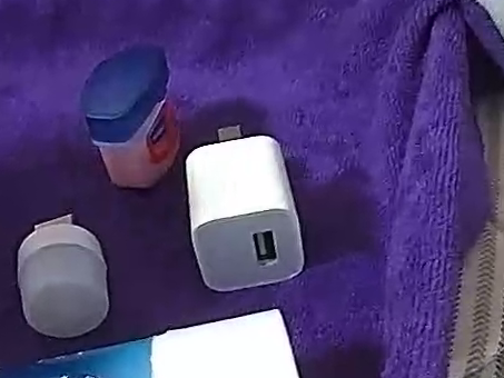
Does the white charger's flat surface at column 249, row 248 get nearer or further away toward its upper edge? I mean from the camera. nearer
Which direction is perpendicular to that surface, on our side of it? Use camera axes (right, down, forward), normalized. (0.09, 0.64, -0.76)
